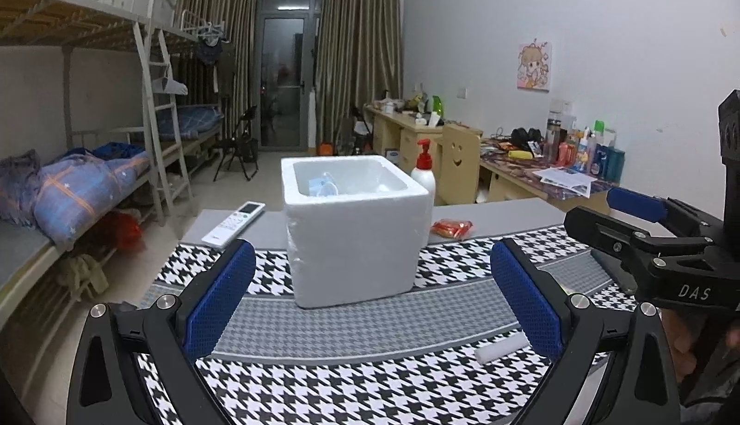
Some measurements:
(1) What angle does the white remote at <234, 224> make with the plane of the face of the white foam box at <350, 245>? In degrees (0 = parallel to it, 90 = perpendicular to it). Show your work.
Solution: Ends: left <206, 247>; right <262, 201>
Axis, right to left (right, down, forward): x=-0.14, y=0.42, z=-0.90
Other normal: x=0.32, y=0.43, z=-0.85
Result: 63 deg
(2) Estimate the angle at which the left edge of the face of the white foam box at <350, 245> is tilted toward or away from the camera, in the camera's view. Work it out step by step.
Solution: Normal (right, down, forward): x=0.32, y=0.43, z=-0.85
Result: Toward the camera by 18 deg
